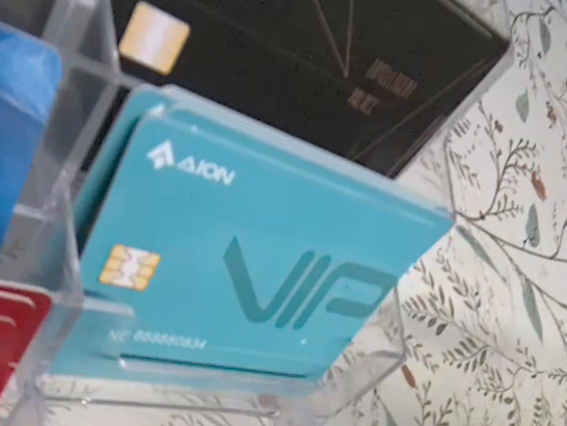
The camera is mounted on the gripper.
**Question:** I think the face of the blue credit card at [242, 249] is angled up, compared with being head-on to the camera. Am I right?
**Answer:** No

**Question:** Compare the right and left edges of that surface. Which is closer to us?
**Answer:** Left

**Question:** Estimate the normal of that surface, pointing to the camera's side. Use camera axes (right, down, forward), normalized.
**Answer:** [0.45, 0.60, -0.66]

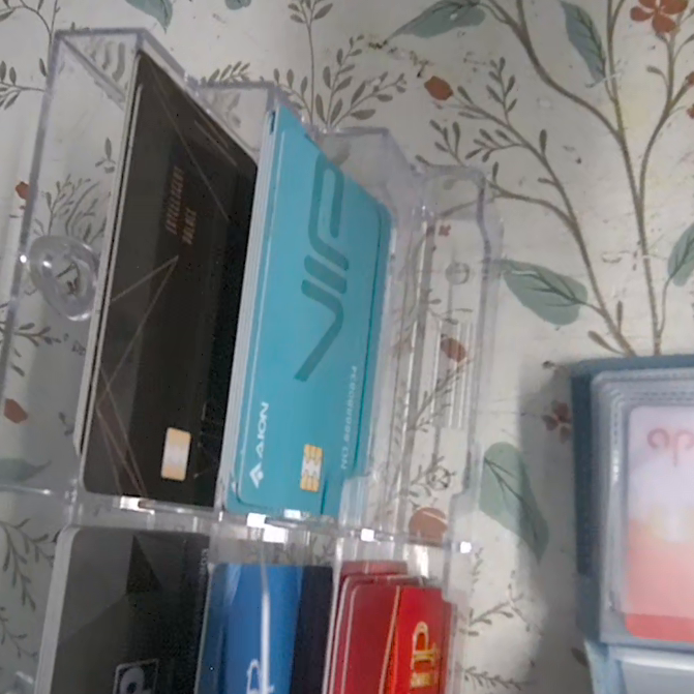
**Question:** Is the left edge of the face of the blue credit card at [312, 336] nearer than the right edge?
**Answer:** Yes

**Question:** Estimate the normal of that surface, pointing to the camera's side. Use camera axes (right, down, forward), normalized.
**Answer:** [0.85, -0.02, -0.53]

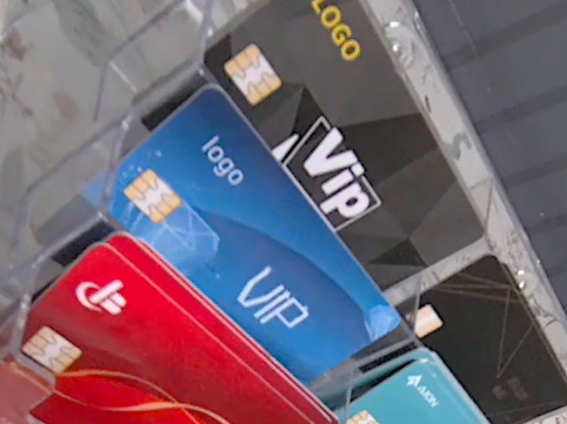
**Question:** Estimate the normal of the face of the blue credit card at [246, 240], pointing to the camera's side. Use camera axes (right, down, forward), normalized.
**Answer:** [0.18, 0.63, -0.76]

